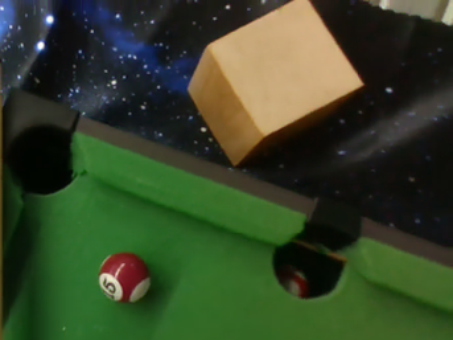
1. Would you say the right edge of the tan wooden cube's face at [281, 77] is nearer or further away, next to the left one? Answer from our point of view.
further away
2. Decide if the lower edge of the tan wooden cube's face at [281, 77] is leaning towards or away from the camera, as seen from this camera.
towards
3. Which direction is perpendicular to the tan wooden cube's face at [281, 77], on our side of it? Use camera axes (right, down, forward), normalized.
(0.24, -0.26, -0.94)
